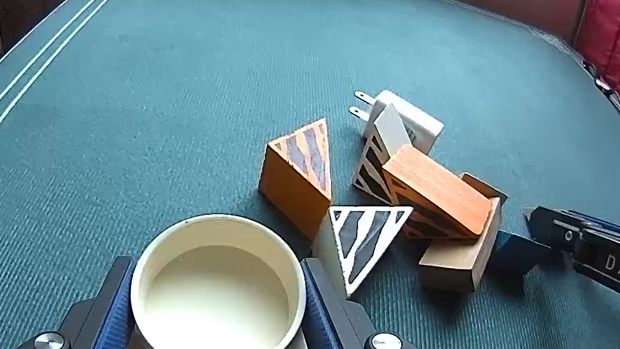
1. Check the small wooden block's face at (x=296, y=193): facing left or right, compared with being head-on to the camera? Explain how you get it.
Normal (right, down, forward): [-0.67, 0.36, -0.65]
Result: left
